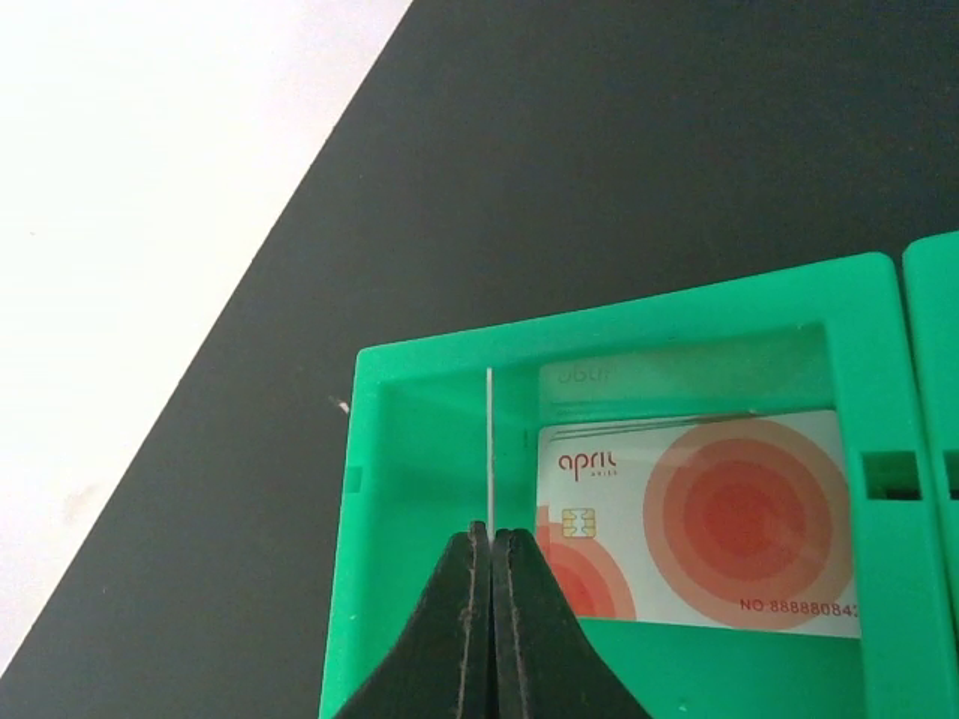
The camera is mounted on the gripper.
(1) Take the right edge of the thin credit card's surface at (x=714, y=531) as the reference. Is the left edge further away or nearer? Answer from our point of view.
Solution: Further away.
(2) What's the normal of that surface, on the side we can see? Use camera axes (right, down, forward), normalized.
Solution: [-0.57, -0.23, -0.79]
